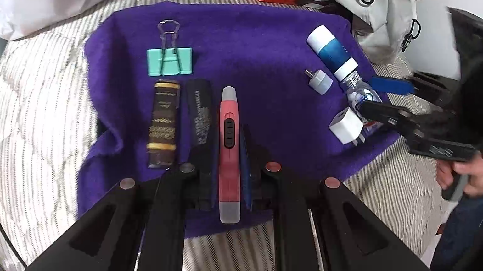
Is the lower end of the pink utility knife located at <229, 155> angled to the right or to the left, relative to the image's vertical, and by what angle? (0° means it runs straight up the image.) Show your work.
Ends: lower <230, 223>; upper <229, 86>
Result: 0 degrees
